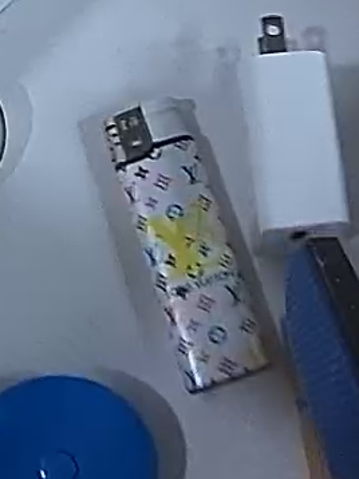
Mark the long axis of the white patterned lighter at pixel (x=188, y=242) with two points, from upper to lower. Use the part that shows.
(x=142, y=103) and (x=234, y=380)
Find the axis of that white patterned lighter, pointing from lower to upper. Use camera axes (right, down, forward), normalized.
[-0.30, -0.93, 0.23]
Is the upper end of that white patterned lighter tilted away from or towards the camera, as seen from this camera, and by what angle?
13° away
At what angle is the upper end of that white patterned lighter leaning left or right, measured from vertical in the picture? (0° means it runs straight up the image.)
18° left
